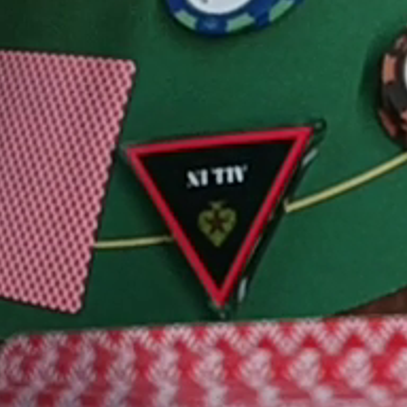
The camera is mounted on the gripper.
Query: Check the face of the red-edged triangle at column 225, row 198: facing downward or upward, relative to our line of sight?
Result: up
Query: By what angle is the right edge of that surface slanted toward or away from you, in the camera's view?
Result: 16° toward
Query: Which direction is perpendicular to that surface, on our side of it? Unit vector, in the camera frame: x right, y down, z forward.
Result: x=-0.30, y=-0.15, z=-0.94
